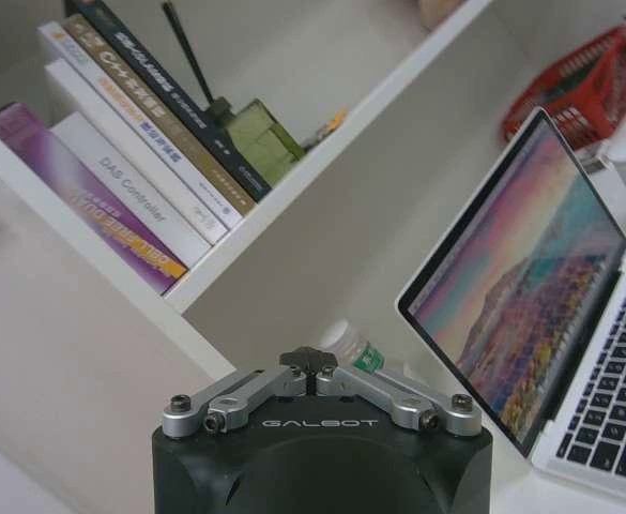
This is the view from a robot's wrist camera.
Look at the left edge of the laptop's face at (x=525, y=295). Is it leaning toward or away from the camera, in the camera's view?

toward the camera

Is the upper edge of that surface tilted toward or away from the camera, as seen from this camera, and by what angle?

away from the camera by 6 degrees

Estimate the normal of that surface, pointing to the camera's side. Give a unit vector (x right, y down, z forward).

[0.48, -0.12, -0.87]

